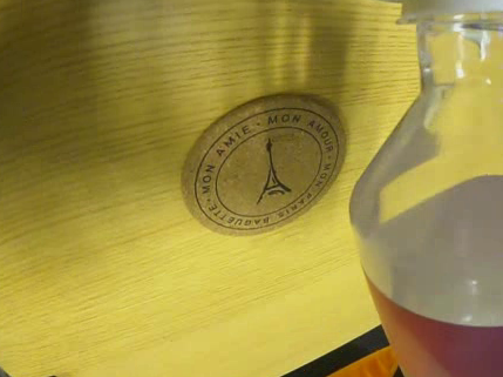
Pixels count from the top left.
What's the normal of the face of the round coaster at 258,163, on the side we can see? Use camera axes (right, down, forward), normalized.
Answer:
x=0.32, y=0.63, z=-0.71
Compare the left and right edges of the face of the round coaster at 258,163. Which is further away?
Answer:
the right edge
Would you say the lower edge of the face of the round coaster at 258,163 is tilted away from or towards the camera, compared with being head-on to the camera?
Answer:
away from the camera
